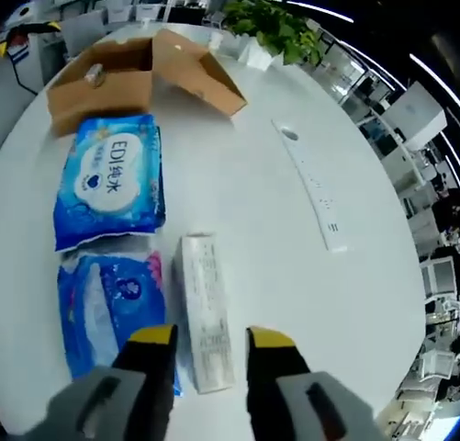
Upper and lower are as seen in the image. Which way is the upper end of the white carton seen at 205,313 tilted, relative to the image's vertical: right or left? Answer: Left
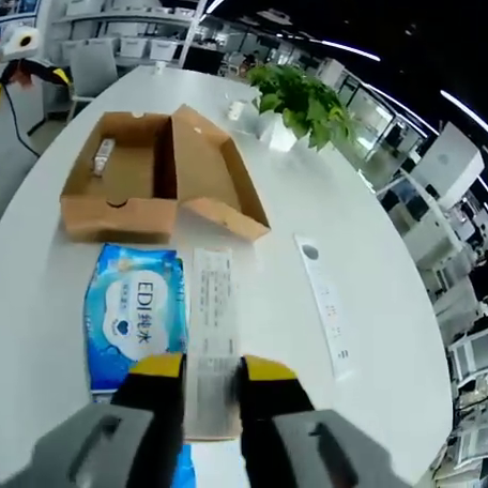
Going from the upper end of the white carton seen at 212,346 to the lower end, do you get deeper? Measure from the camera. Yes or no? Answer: No
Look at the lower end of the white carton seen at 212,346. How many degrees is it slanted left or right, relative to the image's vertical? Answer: Left by 1 degree
